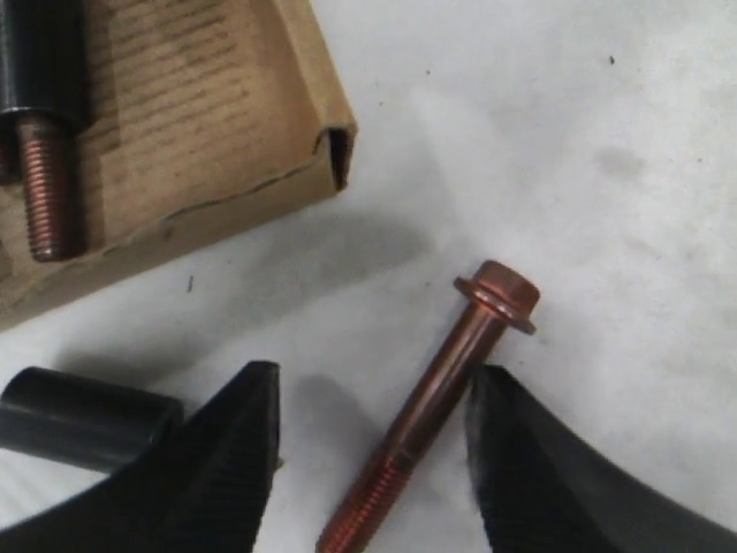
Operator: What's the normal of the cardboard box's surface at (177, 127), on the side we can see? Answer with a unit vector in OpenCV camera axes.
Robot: x=-0.01, y=-0.10, z=-1.00
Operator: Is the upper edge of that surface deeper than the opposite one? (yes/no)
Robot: yes
